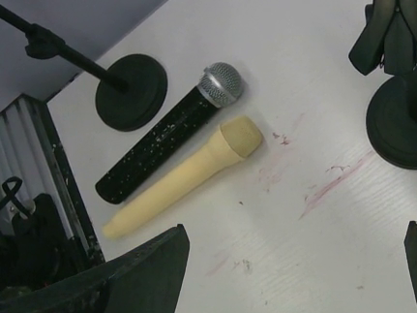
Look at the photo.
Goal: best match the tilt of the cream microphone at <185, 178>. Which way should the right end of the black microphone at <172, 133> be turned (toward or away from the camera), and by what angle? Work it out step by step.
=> Ends: right <237, 71>; left <103, 199>
Axis, left to right (right, down, forward): x=0.69, y=-0.66, z=-0.29
Other ends: right <256, 126>; left <105, 236>
Other axis, left to right: x=0.73, y=-0.55, z=-0.39
Result: turn it 7° toward the camera
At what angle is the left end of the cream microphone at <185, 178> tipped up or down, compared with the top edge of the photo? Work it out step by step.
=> Ends: left <105, 236>; right <256, 126>
Result: 36° down
